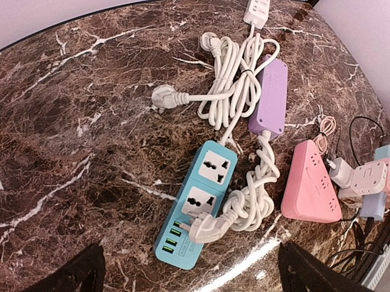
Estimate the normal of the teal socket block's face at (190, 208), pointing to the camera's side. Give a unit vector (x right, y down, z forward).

[0.25, -0.30, -0.92]

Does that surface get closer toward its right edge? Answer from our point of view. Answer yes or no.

No.

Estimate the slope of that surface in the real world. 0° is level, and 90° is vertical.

0 deg.

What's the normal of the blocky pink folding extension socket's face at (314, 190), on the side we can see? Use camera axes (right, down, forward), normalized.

[0.40, -0.34, -0.85]

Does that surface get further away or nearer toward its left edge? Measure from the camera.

Nearer.

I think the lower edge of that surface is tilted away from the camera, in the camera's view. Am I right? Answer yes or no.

No.

